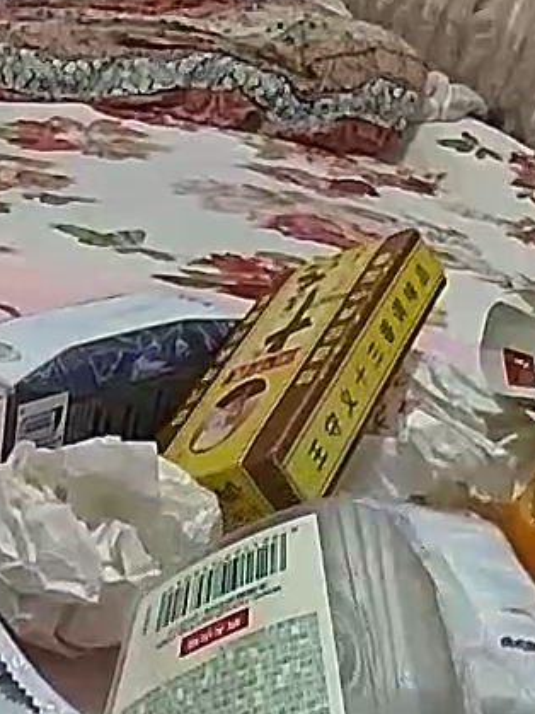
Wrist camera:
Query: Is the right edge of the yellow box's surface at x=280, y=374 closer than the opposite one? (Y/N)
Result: Y
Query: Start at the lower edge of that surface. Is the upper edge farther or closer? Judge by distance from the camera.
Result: Farther
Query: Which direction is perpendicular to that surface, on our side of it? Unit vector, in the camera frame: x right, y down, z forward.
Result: x=-0.44, y=-0.79, z=-0.43
